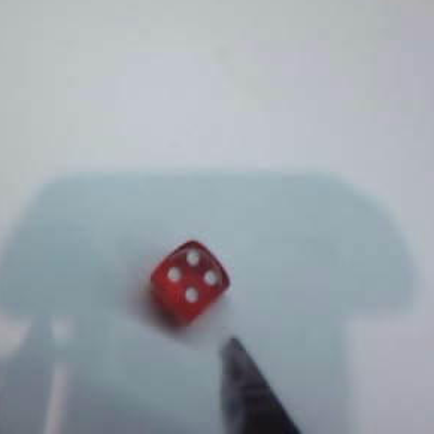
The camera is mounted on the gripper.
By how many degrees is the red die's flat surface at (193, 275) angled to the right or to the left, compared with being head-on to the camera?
To the right by 6 degrees.
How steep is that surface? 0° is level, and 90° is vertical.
9 degrees.
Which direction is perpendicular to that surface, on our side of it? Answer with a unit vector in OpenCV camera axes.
(0.14, -0.15, -0.98)
